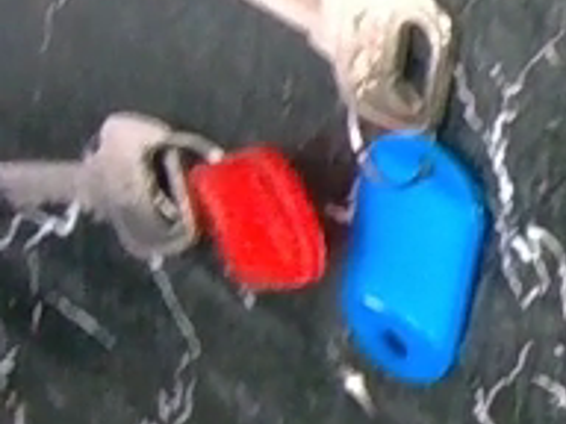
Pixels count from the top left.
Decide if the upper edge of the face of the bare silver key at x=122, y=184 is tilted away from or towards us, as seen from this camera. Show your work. Normal (right, down, forward): x=-0.82, y=0.27, z=-0.51
Result: towards us
